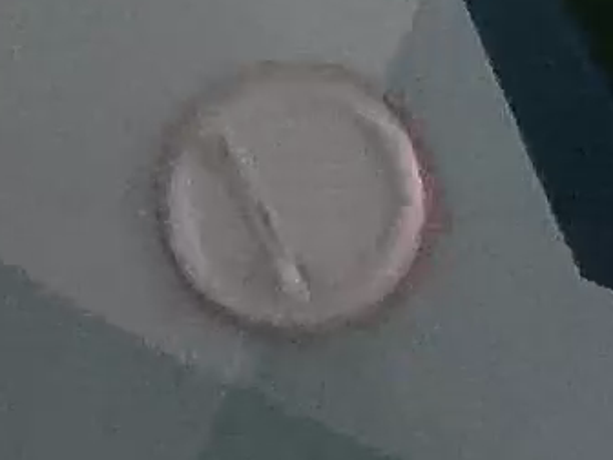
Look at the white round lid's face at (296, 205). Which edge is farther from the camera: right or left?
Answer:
left
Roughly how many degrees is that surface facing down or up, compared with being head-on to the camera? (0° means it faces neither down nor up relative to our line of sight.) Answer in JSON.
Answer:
{"direction": "down", "degrees": 2}
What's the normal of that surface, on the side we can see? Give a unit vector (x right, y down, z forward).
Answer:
[-0.21, 0.06, -0.98]
